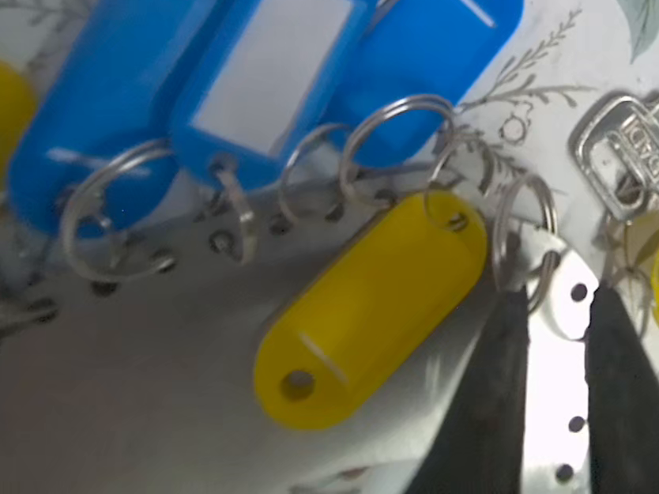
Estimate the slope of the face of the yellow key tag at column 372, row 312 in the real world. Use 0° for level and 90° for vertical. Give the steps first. Normal (right, down, forward): x=-0.12, y=0.35, z=-0.93
Up: x=-0.13, y=0.34, z=-0.93
Result: 1 degree.
